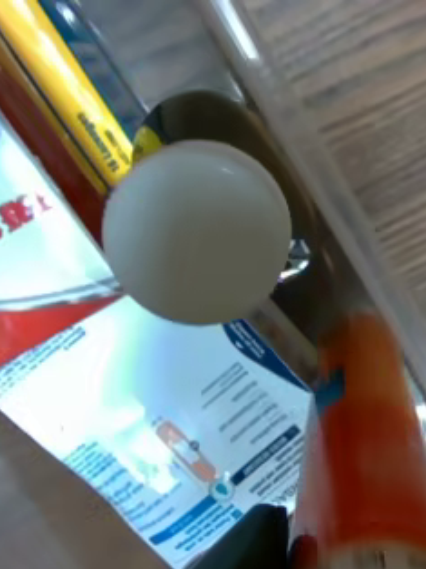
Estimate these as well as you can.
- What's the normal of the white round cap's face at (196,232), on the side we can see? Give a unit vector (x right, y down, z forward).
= x=-0.11, y=0.30, z=-0.95
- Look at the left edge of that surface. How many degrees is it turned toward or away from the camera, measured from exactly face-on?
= 8° away from the camera.
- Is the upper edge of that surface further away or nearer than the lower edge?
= Nearer.
